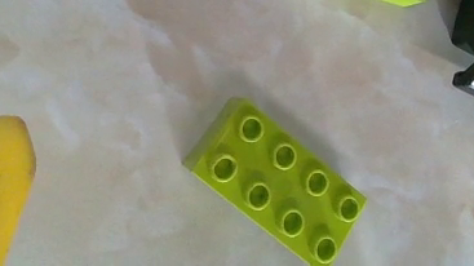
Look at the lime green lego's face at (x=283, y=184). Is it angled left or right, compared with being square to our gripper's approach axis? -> right
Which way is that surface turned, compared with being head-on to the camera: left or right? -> right
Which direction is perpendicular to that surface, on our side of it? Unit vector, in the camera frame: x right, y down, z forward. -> [0.29, 0.07, -0.95]
